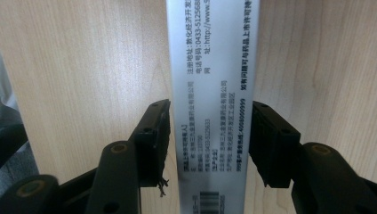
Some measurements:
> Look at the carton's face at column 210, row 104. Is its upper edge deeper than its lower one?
No.
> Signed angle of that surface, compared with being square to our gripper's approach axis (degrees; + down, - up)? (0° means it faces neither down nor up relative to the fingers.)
1
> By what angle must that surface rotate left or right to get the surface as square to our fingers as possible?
Turn it right by 1 degree.
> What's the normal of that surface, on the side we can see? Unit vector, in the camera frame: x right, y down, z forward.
x=-0.01, y=0.32, z=-0.95
